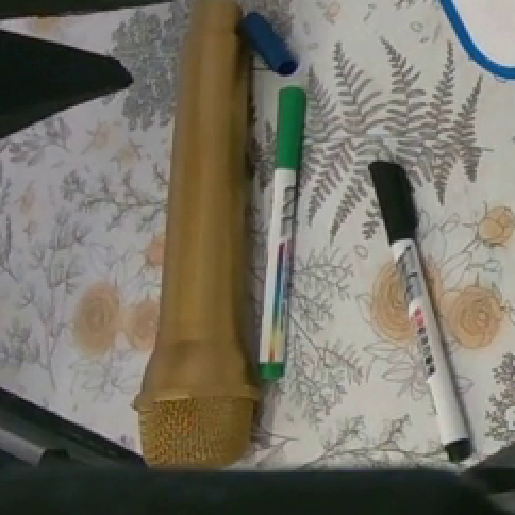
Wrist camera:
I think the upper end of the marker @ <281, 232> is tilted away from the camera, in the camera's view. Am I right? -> Yes.
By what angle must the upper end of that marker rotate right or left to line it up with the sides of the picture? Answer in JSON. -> {"turn": "left", "degrees": 5}
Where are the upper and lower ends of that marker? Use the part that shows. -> <293, 87> and <269, 379>
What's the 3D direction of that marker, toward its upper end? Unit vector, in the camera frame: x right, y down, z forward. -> [0.06, -0.99, 0.13]
